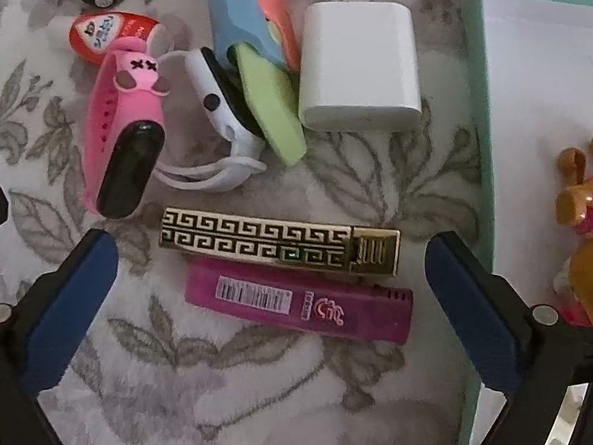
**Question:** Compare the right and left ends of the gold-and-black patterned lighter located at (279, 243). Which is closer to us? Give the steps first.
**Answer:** Ends: right (398, 255); left (161, 224)
Axis, left to right (right, down, forward): x=0.99, y=0.11, z=-0.11
Result: Right.

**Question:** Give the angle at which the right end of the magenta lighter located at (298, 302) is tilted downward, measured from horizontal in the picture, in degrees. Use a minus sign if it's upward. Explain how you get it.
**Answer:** Ends: right (411, 319); left (187, 275)
Result: 11

